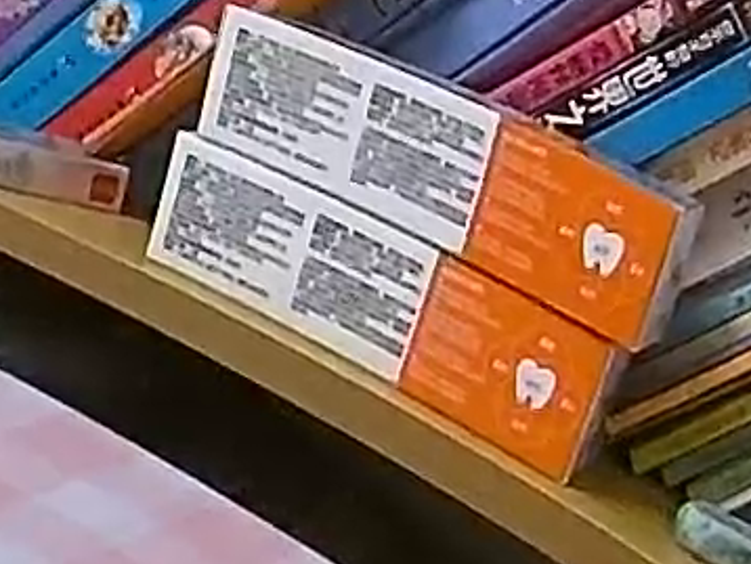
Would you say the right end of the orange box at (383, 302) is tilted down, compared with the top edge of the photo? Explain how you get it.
Ends: right (596, 433); left (162, 183)
Result: yes
